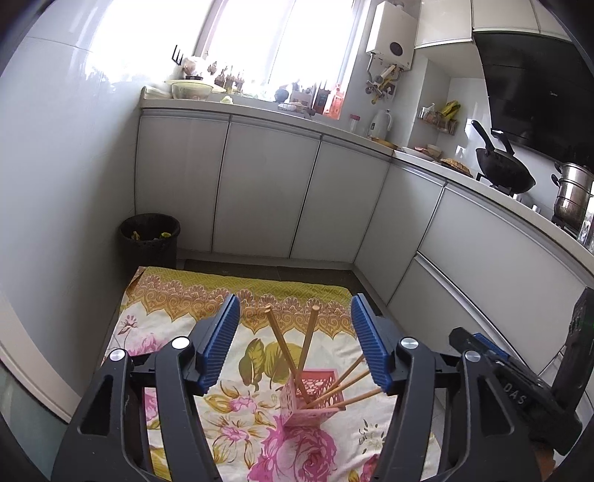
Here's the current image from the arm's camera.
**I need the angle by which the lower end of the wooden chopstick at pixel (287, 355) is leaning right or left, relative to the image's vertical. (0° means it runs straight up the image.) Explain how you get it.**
Ends: lower (309, 403); upper (266, 306)
Result: 24° right.

